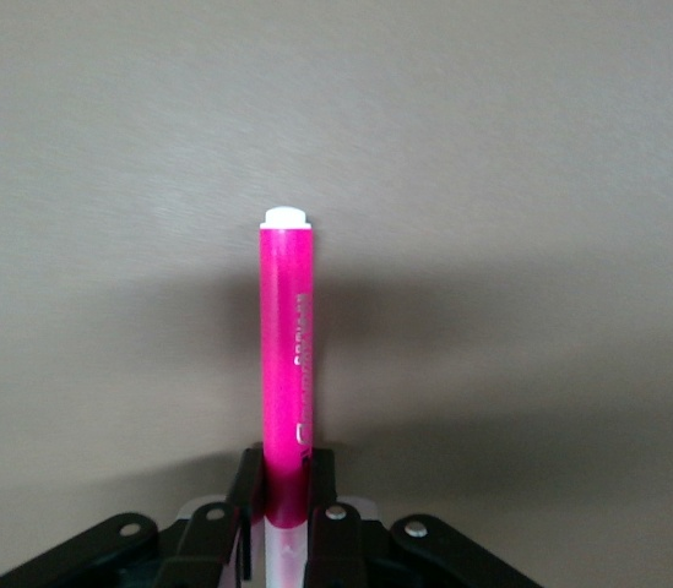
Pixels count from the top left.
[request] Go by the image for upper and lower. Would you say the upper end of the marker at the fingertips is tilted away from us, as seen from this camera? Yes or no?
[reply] No
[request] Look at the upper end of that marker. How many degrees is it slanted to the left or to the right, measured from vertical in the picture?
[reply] Left by 1 deg
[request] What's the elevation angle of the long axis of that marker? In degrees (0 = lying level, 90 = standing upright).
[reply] 1 deg
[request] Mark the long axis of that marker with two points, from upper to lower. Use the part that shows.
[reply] (284, 207) and (290, 587)
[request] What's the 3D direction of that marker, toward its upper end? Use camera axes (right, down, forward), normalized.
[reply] x=0.01, y=-0.99, z=-0.17
